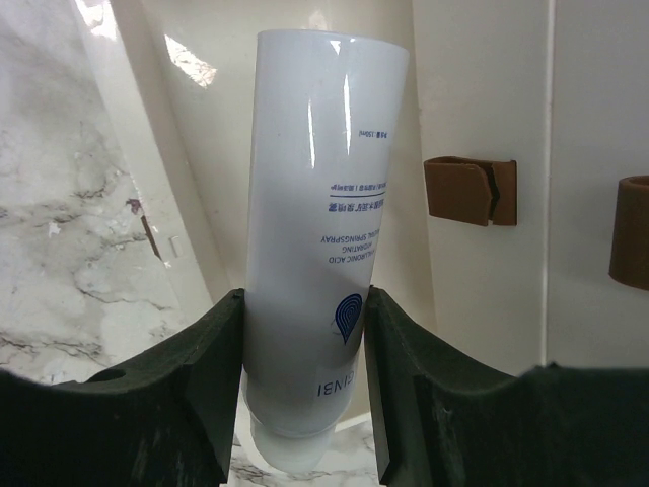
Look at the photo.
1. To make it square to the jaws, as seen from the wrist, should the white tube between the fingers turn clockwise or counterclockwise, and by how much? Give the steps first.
Ends: upper (335, 32); lower (290, 471)
Axis, lower to upper (right, down, forward): (0.11, -0.93, -0.36)
Fingers: (0.00, -0.76, 0.65)
Result: turn it CCW by 8°
